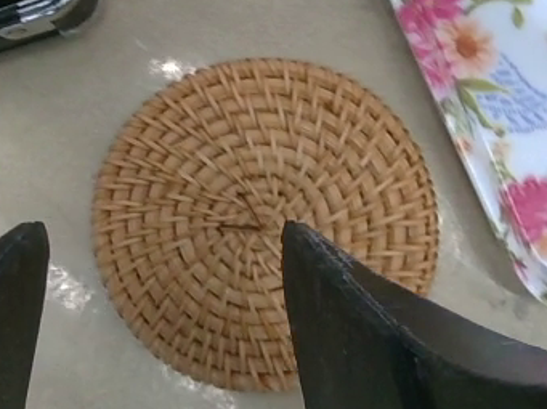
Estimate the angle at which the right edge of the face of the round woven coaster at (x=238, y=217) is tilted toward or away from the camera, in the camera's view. Toward by 5 degrees
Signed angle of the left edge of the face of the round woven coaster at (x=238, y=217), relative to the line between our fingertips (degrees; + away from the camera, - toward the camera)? 11
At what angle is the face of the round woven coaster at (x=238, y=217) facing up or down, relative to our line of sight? Down by 4 degrees
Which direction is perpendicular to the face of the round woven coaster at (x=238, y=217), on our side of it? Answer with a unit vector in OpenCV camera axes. [-0.03, 0.04, -1.00]
